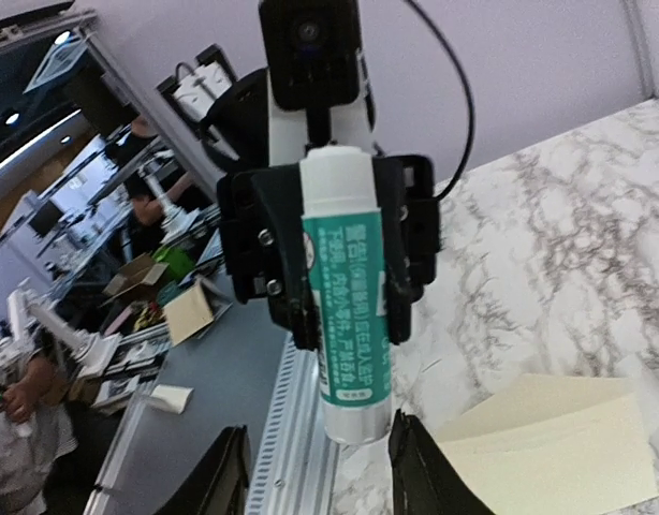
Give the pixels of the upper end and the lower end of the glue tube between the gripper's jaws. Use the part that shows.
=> (332, 146) and (360, 444)
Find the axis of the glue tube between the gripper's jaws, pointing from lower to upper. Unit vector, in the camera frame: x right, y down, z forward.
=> [-0.10, -0.99, -0.11]
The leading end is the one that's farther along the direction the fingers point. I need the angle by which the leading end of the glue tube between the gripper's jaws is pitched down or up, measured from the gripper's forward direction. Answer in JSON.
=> {"direction": "up", "degrees": 70}
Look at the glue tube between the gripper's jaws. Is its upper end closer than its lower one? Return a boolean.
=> true
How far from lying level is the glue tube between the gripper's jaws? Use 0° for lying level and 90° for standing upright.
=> 52°
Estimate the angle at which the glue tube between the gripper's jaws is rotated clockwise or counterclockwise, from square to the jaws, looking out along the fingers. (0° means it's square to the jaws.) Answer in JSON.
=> {"direction": "counterclockwise", "degrees": 6}
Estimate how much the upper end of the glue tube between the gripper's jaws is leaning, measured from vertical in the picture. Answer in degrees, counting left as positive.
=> 5
